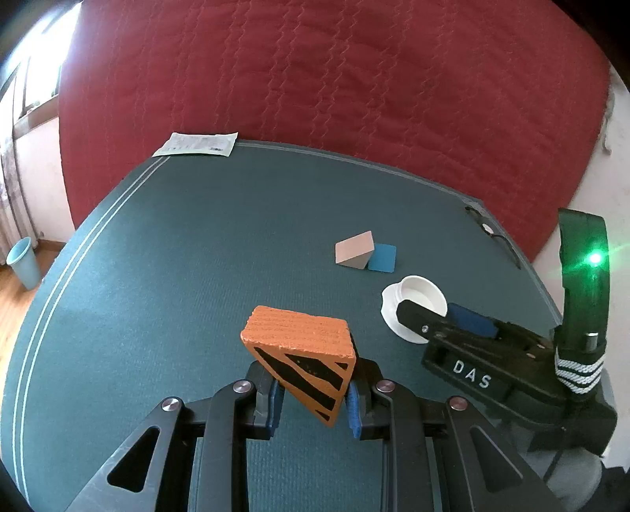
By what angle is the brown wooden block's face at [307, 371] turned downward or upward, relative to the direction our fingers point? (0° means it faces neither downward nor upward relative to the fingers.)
6° down
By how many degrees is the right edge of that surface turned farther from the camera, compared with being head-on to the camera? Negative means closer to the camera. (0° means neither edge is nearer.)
-5
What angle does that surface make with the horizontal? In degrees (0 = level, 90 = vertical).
65°
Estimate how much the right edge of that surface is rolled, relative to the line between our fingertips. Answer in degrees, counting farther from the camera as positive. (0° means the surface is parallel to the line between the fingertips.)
-3
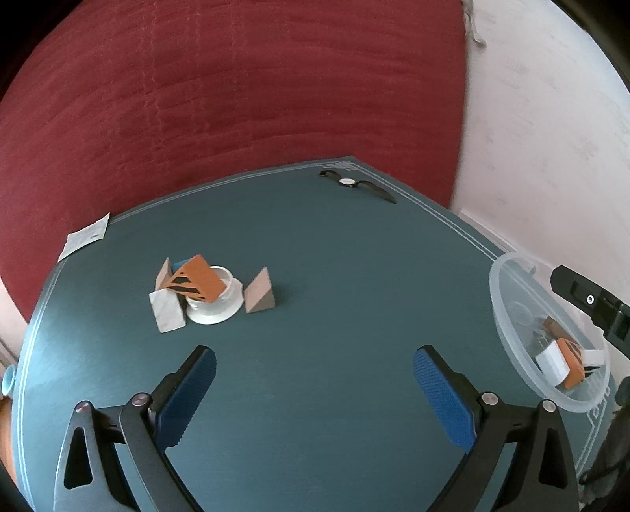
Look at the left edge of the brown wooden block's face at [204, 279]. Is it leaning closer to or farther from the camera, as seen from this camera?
closer
